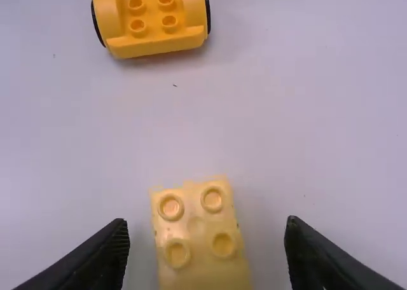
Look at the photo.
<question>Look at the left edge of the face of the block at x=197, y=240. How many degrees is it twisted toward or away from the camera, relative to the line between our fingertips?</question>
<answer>2 degrees toward the camera</answer>
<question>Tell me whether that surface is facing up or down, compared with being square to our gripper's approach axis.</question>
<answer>Up</answer>
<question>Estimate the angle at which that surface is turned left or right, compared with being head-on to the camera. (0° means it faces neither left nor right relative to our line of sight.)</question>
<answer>0 degrees</answer>
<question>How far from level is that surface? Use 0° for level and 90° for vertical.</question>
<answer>8 degrees</answer>
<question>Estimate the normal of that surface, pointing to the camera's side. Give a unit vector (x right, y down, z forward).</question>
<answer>(0.02, -0.24, -0.97)</answer>
